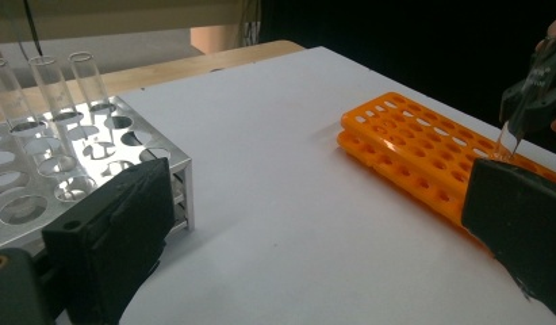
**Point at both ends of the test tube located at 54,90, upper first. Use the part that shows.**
39,56 and 68,121

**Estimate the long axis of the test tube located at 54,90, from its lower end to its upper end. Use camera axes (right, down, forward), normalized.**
(0.07, -0.78, -0.62)

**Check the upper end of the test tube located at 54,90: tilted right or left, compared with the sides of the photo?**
Left

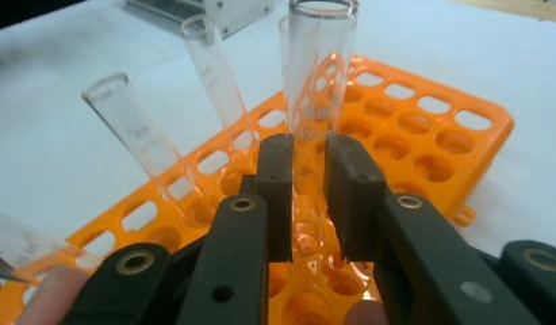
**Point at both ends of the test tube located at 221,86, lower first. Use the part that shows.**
246,149 and 192,16

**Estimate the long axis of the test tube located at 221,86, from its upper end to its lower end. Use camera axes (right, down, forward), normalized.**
(0.17, 0.58, 0.80)

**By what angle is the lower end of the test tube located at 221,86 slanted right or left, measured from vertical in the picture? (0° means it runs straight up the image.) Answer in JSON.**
{"direction": "right", "degrees": 22}

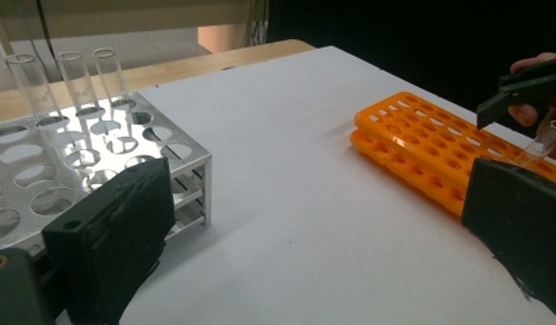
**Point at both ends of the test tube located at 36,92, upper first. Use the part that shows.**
18,53 and 53,127

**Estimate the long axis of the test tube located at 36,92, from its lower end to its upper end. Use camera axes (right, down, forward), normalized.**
(0.19, -0.68, -0.71)

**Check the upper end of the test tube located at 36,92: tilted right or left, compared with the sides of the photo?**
Left

